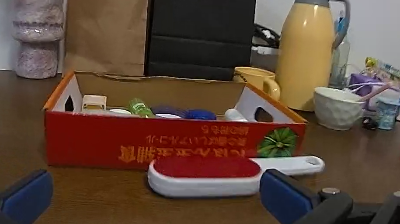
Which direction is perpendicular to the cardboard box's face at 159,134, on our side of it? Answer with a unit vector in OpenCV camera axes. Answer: (0.25, 0.37, -0.90)
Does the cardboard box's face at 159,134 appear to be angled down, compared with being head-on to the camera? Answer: Yes
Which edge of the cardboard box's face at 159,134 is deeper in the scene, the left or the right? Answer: Right
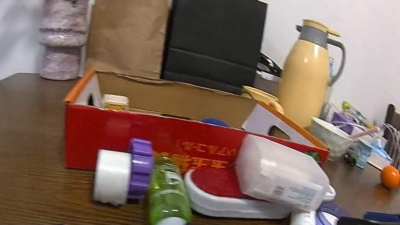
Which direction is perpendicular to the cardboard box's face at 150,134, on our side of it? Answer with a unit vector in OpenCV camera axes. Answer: (0.24, 0.36, -0.90)
